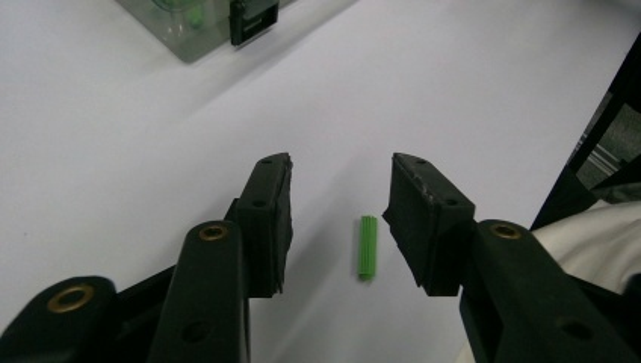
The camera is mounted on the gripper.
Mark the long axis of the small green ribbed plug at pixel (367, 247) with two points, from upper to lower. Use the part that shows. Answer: (369, 215) and (365, 280)
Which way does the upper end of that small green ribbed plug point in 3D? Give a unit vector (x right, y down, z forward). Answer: (0.11, -0.93, 0.36)
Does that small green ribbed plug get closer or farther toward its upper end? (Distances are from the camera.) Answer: farther
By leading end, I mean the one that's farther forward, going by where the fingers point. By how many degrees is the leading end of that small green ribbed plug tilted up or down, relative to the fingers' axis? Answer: up by 51 deg
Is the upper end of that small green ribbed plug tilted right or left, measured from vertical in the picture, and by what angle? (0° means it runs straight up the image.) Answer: right by 3 deg
